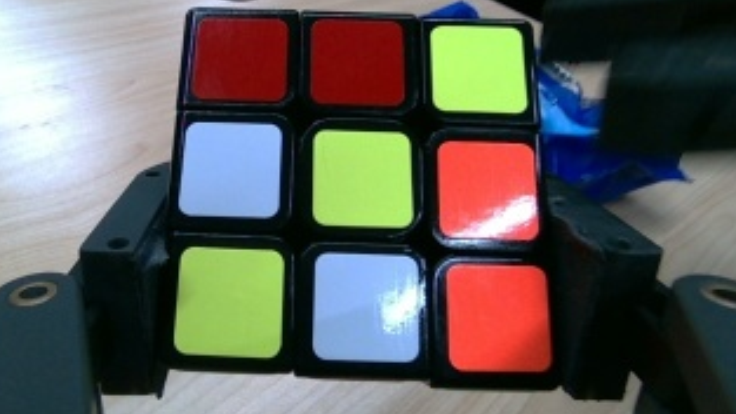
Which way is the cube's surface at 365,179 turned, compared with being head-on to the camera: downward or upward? upward
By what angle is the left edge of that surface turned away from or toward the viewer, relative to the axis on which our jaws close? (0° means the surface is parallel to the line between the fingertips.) toward the viewer by 2°
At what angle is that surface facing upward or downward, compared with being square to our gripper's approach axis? upward by 30°
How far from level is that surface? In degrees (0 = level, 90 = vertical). 36°
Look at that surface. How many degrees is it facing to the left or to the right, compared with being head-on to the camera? to the right by 11°
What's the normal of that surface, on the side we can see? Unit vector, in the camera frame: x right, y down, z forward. x=0.19, y=-0.18, z=-0.97
